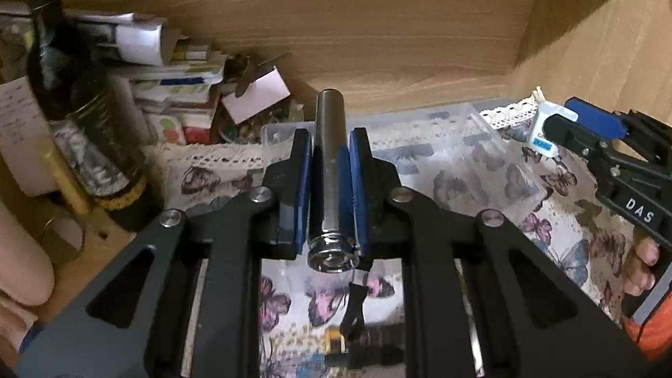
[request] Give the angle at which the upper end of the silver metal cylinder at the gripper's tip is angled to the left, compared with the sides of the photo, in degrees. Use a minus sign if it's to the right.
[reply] 0
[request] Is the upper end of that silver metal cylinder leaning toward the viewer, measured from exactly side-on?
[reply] Nope.
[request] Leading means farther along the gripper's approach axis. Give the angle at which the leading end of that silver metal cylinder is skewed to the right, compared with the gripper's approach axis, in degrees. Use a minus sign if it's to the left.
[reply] 0
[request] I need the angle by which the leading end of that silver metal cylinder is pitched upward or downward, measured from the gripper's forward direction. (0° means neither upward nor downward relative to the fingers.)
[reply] 10 degrees up.
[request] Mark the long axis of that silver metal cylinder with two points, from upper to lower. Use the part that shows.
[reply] column 330, row 89 and column 330, row 272
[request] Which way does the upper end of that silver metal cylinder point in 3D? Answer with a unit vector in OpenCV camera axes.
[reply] [-0.01, -0.77, 0.64]
